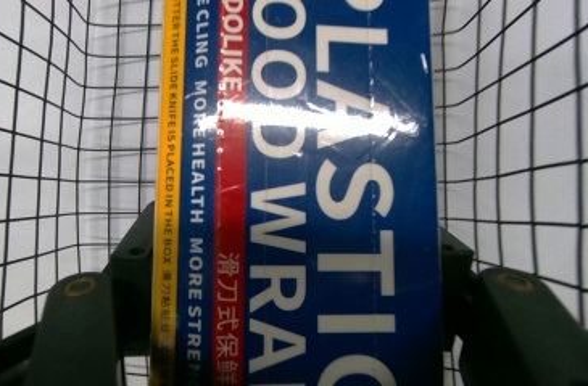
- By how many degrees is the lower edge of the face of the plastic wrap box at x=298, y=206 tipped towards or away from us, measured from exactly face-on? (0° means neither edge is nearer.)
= 2° towards us
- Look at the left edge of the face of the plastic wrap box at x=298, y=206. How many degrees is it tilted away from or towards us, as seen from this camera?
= 10° towards us
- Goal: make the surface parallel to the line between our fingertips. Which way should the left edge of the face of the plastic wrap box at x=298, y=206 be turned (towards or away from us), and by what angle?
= turn it 1° away from us
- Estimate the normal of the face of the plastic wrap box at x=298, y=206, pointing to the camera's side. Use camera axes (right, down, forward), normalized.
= (0.16, -0.07, -0.98)
